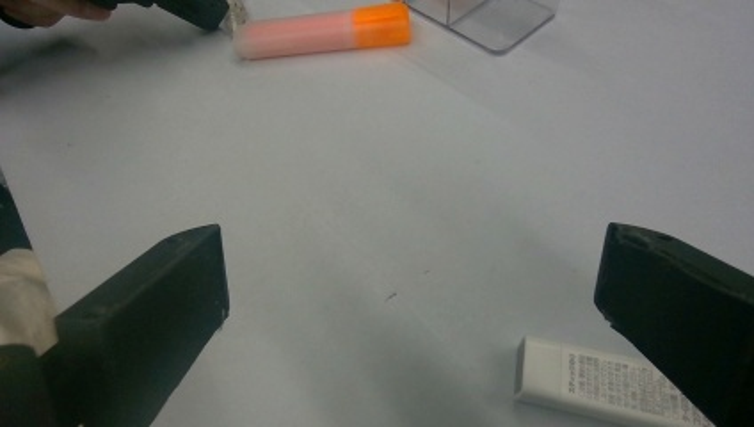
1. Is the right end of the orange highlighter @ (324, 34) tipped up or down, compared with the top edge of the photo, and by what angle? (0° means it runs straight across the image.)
2 degrees up.
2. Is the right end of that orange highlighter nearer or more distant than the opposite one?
Nearer.
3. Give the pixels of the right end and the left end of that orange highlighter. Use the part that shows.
(411, 31) and (234, 38)
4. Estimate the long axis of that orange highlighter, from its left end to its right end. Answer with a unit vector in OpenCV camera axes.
x=1.00, y=0.01, z=-0.09
